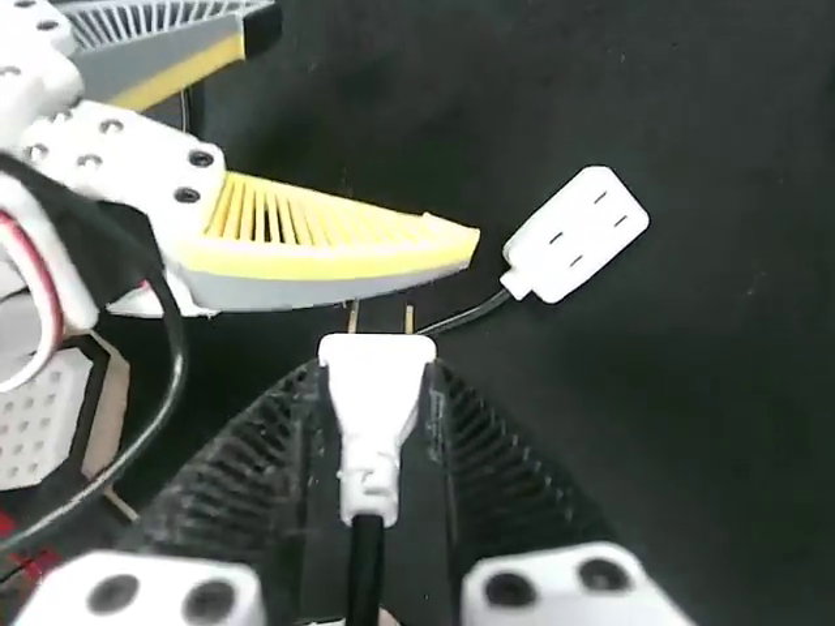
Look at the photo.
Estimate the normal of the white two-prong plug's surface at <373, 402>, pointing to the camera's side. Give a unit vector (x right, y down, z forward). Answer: (0.03, -0.54, -0.84)
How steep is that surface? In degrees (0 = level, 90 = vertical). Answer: 46°
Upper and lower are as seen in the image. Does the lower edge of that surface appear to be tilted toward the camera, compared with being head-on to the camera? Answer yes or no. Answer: Yes
